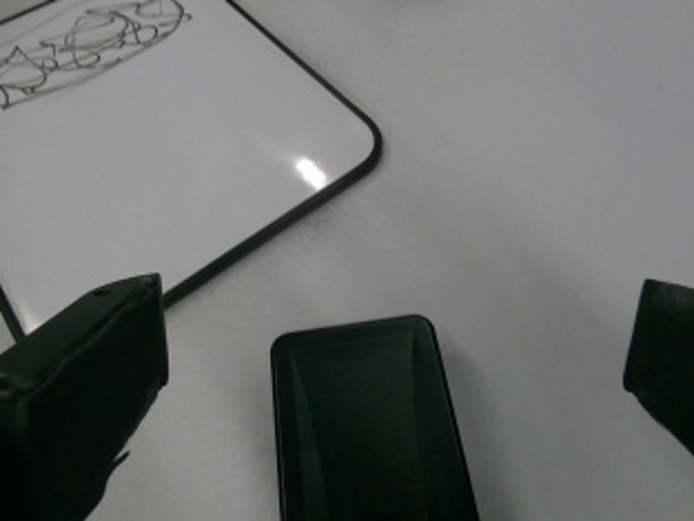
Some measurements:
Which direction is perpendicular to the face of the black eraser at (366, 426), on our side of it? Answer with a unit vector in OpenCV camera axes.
(-0.04, -0.43, -0.90)
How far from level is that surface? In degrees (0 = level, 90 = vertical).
2°
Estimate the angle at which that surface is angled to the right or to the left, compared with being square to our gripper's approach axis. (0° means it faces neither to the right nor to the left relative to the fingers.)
4° left
